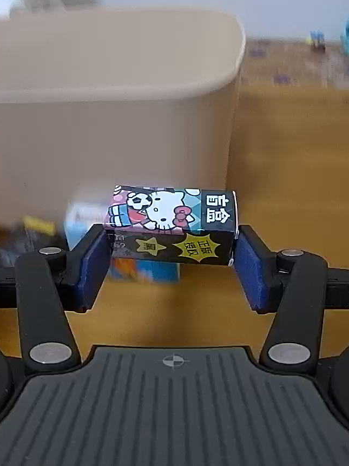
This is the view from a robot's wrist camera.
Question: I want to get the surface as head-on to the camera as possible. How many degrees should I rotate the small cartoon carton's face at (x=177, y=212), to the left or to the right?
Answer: 0°

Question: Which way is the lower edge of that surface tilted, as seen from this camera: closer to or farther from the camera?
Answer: Closer

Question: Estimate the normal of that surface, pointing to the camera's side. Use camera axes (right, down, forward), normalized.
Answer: [-0.01, -0.64, -0.77]

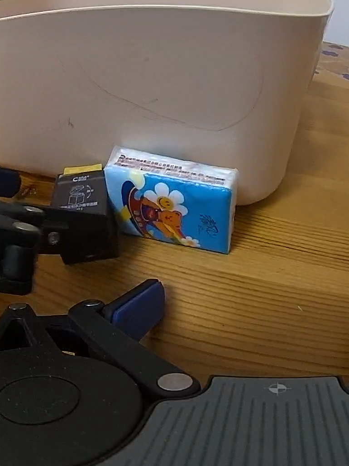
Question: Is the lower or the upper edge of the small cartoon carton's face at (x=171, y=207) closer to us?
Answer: Upper

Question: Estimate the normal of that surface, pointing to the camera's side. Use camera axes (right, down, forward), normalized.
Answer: [-0.29, 0.71, -0.65]

